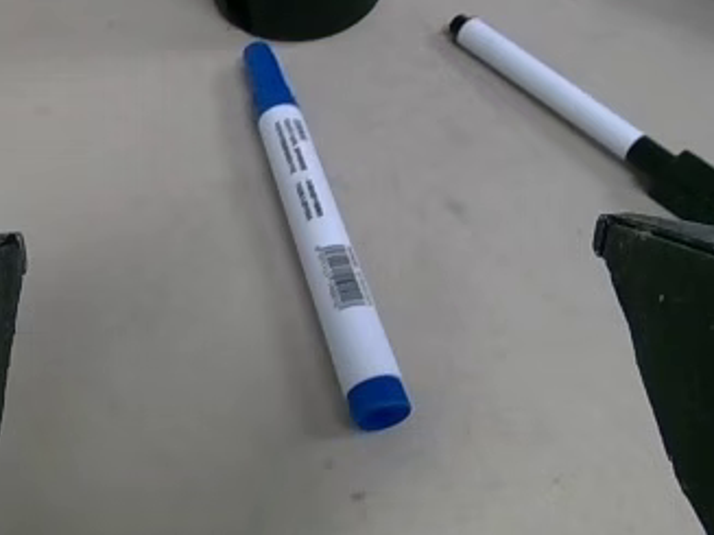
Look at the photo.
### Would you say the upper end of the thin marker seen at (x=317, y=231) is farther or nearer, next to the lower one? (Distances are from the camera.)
Farther.

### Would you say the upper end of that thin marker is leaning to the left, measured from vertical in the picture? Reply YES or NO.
YES

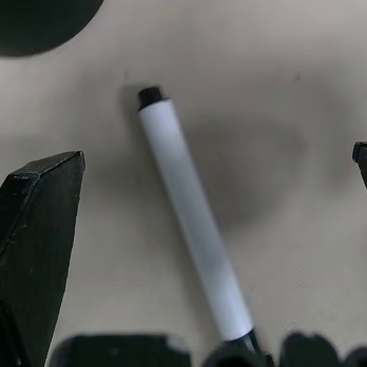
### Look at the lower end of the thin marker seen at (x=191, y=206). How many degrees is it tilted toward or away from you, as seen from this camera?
3 degrees away.

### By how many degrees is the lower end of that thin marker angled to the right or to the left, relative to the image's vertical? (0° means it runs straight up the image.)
20 degrees right.

